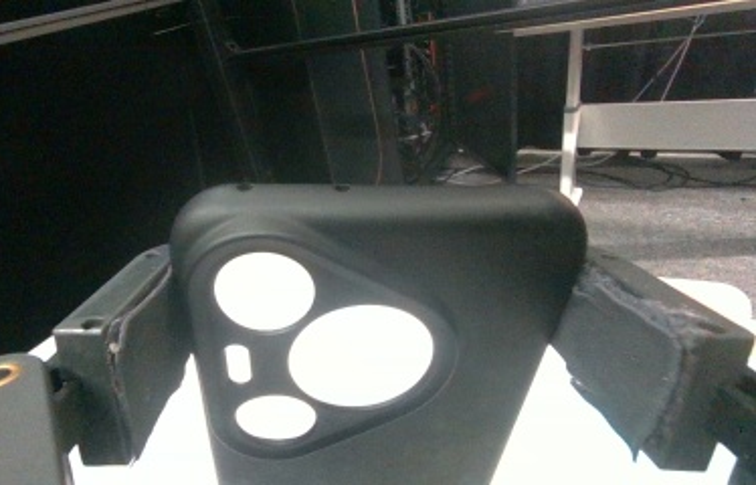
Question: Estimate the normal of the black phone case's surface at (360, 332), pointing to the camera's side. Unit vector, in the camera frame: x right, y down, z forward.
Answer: [0.16, 0.38, -0.91]

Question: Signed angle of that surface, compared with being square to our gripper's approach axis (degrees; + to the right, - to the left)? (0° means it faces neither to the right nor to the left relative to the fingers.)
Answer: 3

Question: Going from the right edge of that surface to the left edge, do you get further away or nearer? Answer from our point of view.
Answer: Nearer.

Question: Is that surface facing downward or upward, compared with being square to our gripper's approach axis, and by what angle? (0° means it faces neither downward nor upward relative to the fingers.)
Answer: 4 degrees down.

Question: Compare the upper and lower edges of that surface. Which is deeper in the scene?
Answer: Lower.

